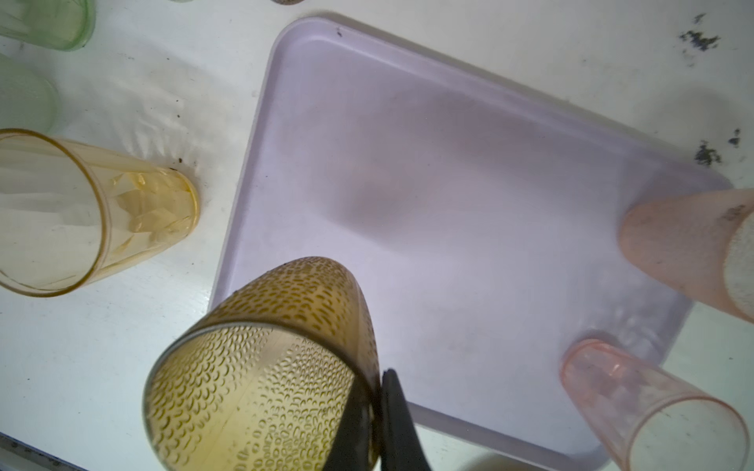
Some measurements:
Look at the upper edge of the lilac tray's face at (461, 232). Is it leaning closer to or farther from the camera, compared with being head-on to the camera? Closer
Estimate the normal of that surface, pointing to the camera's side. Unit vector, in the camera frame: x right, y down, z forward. (-0.02, 0.17, -0.99)
